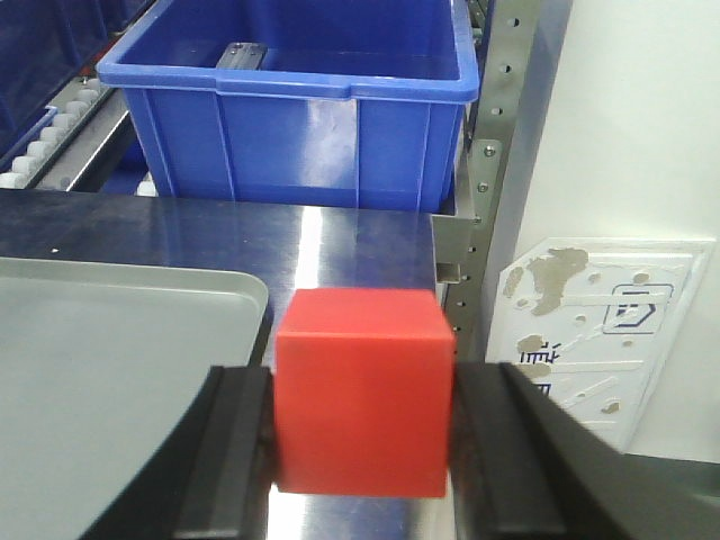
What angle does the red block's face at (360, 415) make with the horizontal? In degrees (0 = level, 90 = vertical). 70°.
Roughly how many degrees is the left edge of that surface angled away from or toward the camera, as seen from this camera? 0°.
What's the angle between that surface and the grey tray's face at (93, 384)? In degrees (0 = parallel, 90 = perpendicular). 67°.
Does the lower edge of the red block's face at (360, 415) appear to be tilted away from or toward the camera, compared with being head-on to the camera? Away from the camera.
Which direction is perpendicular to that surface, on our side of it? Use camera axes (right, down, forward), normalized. (0.01, 0.27, -0.96)
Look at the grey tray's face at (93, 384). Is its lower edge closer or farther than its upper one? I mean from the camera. Closer.
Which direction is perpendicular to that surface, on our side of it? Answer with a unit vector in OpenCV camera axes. (0.03, -0.78, -0.62)
